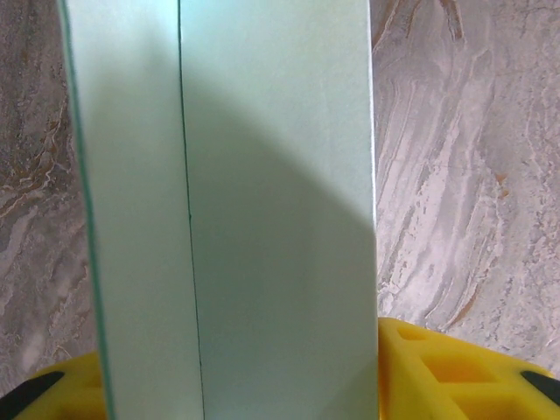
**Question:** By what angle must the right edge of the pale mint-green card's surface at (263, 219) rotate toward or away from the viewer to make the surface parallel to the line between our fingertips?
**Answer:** turn it away from the viewer by 1 deg

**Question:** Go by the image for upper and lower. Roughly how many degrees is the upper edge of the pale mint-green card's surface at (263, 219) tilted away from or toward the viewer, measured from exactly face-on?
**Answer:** toward the viewer by 6 deg

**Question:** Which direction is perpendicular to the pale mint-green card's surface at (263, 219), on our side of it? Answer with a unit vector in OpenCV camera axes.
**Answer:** (-0.05, 0.08, -1.00)

